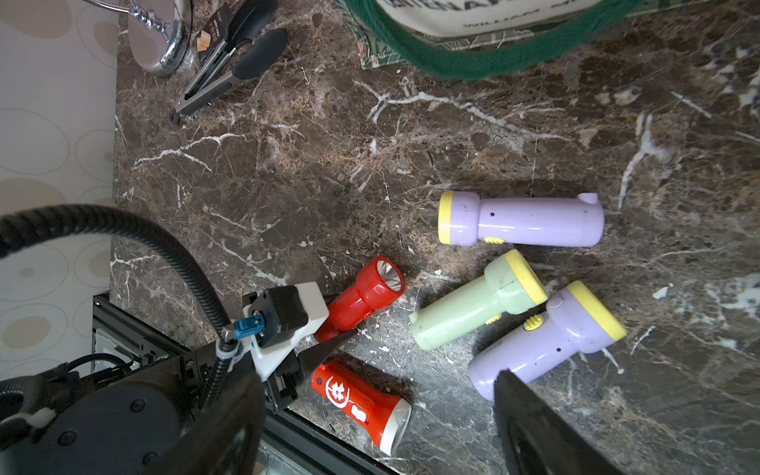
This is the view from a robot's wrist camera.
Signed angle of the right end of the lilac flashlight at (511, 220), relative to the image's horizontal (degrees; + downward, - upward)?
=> 2
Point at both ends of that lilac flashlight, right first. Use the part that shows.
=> (604, 224) and (438, 218)
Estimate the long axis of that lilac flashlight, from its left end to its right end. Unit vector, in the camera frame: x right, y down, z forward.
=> (0.96, 0.05, -0.28)
